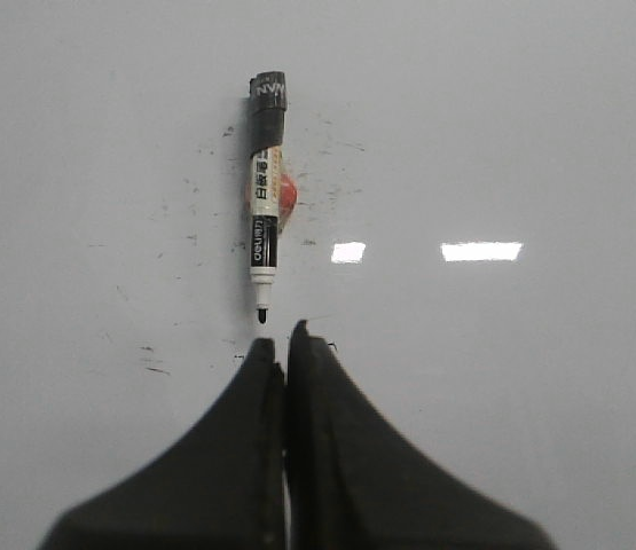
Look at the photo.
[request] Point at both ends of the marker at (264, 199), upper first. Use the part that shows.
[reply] (268, 71) and (261, 322)
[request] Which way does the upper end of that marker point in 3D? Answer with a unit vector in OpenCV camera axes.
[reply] (0.03, -1.00, 0.00)
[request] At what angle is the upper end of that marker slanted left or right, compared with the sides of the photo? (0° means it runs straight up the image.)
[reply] Right by 2°.
